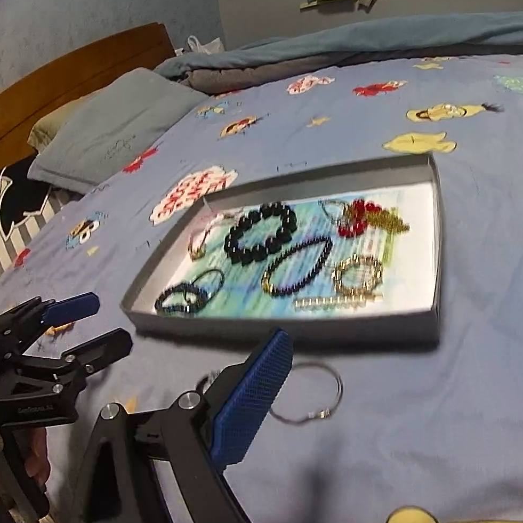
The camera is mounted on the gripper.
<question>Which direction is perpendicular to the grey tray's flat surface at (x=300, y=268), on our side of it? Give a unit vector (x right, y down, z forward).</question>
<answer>x=-0.43, y=-0.72, z=-0.55</answer>
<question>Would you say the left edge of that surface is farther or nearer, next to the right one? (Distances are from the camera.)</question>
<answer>Farther.</answer>
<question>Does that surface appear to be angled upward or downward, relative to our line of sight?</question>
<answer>Up.</answer>
